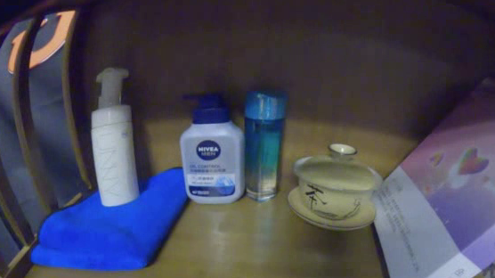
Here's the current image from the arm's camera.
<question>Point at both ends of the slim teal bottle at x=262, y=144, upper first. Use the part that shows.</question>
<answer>x=266, y=89 and x=259, y=200</answer>
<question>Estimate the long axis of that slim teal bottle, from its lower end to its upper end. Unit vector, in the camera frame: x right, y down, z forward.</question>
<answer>x=0.02, y=-0.97, z=-0.25</answer>
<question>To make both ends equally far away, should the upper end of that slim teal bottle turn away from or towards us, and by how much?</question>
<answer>turn it 17 degrees away from us</answer>
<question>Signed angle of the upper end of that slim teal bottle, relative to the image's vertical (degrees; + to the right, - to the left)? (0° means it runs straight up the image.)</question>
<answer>4</answer>
